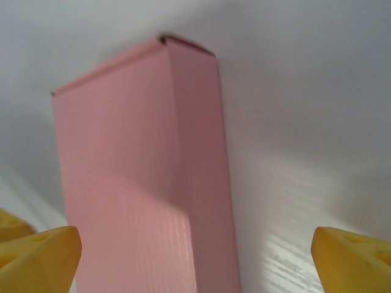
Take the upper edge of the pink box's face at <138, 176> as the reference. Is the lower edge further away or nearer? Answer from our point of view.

Further away

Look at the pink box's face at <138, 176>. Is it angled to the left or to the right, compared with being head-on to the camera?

To the left

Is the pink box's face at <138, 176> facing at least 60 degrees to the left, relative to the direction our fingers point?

Nope

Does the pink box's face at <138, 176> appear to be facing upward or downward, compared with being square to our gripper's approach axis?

Upward

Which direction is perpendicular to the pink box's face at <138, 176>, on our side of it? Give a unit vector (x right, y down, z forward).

(-0.57, 0.11, -0.81)

